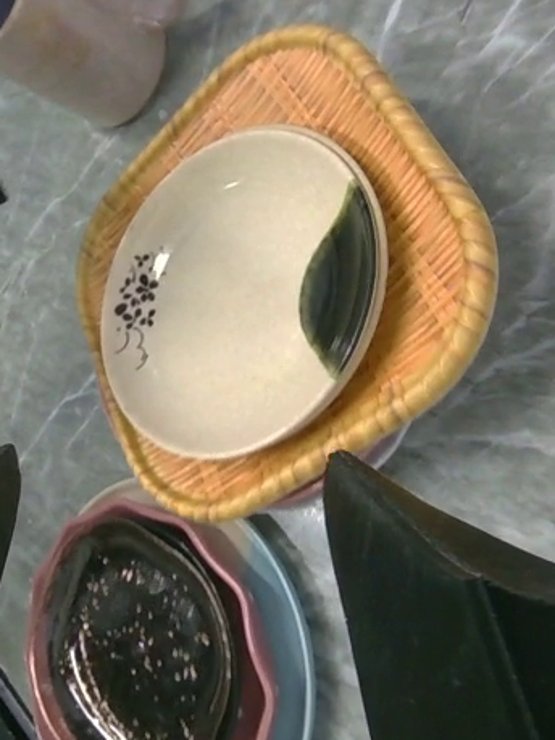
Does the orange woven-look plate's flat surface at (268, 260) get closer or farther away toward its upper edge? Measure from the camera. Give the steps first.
Normal (right, down, forward): [-0.55, -0.15, -0.82]
Result: farther away
